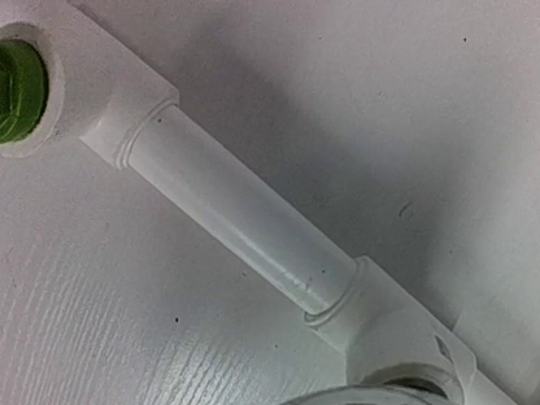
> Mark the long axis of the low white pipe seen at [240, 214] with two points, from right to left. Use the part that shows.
[341, 297] and [141, 130]
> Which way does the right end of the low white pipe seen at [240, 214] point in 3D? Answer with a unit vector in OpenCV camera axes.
(0.76, 0.65, 0.07)
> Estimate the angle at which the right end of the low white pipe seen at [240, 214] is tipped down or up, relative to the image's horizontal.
40 deg down
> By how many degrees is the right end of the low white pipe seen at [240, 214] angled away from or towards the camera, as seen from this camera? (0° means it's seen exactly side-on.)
2 deg away
